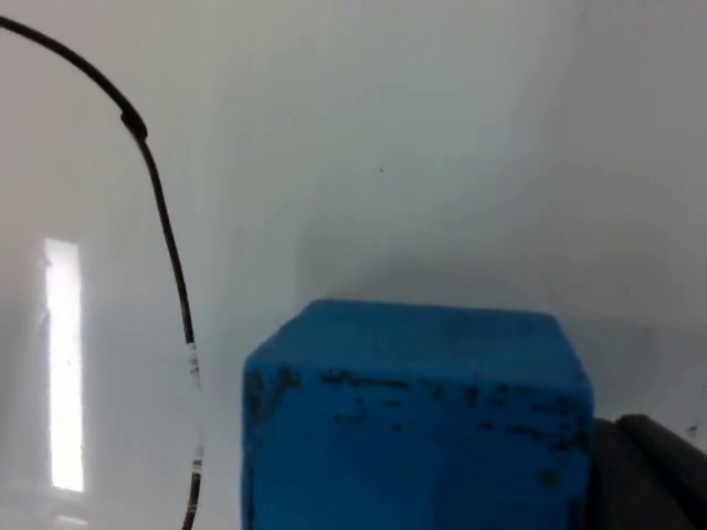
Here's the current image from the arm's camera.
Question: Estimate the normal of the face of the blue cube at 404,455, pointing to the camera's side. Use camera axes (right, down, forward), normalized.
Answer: [-0.25, 0.10, -0.96]

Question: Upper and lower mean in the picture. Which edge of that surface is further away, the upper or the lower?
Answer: Lower

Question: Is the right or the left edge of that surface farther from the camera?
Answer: Left

